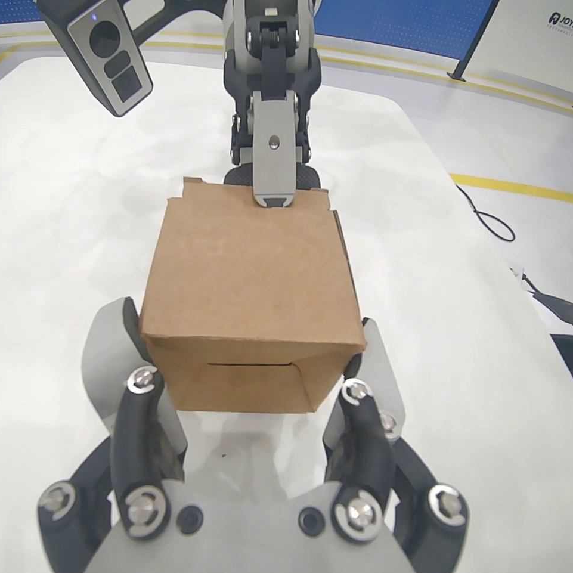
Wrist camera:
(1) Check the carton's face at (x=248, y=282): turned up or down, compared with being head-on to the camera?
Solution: up
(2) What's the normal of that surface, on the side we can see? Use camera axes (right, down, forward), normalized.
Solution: x=0.14, y=-0.63, z=-0.76
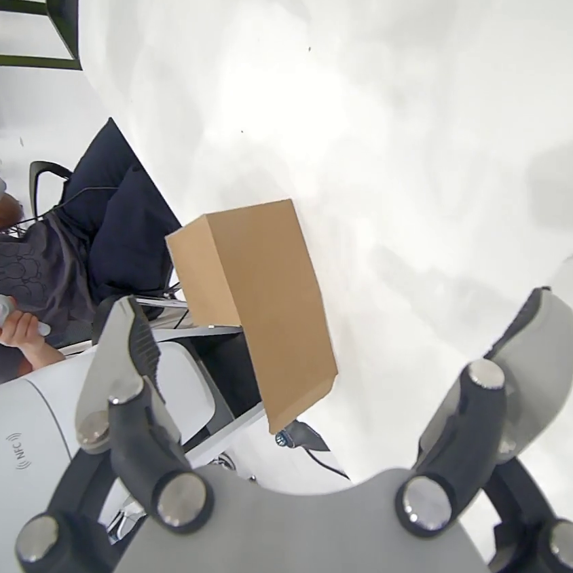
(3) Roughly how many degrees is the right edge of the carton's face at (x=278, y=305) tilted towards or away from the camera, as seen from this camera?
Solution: away from the camera by 38°
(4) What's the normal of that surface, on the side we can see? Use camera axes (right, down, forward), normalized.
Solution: x=0.63, y=-0.03, z=-0.77
